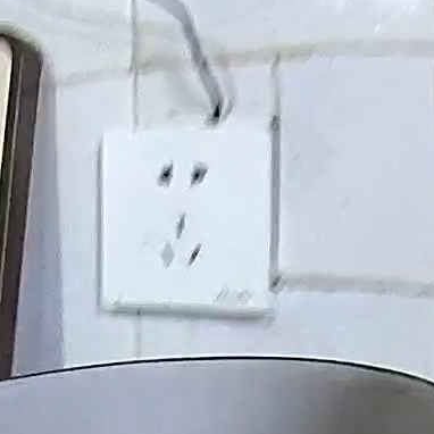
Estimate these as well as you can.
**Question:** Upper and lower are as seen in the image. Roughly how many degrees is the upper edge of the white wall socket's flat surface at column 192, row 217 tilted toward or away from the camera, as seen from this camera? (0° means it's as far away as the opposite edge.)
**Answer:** Away by 7 degrees.

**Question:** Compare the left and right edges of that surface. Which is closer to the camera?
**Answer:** Right.

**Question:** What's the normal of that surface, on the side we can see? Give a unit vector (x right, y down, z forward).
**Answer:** [-0.43, -0.12, -0.90]

